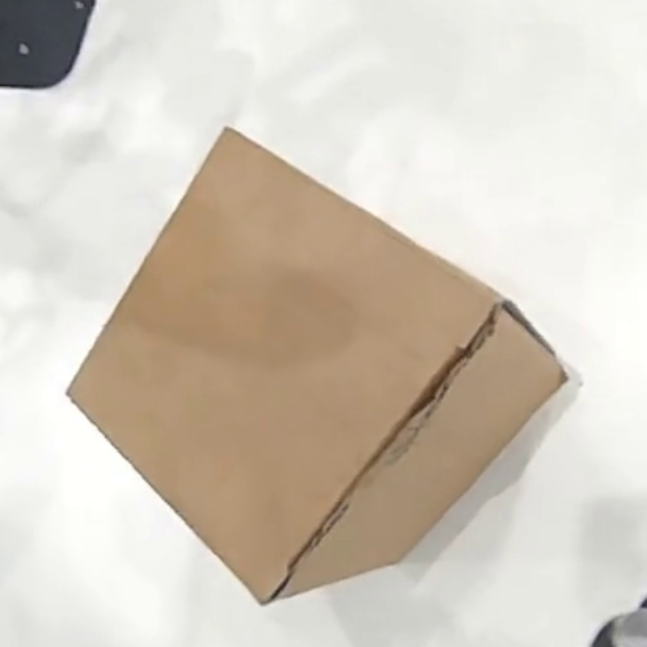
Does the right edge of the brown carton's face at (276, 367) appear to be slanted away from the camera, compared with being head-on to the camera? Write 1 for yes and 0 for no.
0
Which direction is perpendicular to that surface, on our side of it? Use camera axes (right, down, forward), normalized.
x=-0.43, y=-0.16, z=-0.89
